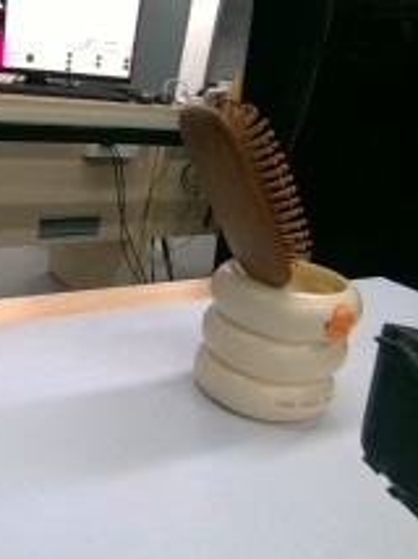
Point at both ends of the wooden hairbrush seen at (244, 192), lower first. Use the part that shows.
(283, 286) and (203, 98)

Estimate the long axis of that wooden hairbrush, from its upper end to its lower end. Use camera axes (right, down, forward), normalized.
x=0.38, y=0.83, z=0.41

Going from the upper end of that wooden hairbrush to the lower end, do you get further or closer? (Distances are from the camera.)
Further

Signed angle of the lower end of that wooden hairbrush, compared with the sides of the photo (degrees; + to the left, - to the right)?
-23

